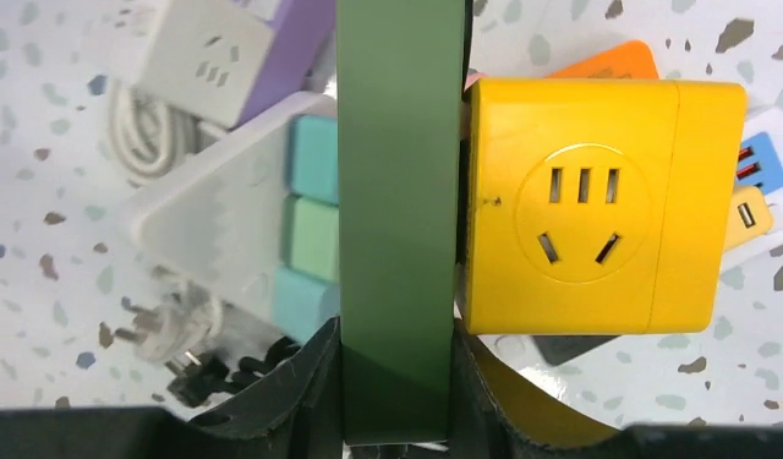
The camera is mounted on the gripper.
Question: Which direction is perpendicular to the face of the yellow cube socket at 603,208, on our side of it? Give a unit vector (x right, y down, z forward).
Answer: [0.01, 0.18, -0.98]

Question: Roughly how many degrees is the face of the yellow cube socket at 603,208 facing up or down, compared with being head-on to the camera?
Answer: 9° down

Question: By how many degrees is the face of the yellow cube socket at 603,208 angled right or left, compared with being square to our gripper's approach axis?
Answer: 2° right

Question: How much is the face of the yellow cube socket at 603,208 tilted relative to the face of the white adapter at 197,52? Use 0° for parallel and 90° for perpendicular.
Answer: 53°

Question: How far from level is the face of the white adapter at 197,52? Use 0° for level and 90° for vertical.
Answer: 61°

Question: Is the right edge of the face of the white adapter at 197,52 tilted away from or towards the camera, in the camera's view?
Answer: away from the camera

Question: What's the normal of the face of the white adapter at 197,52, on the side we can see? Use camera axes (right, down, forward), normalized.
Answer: [0.73, 0.45, -0.52]

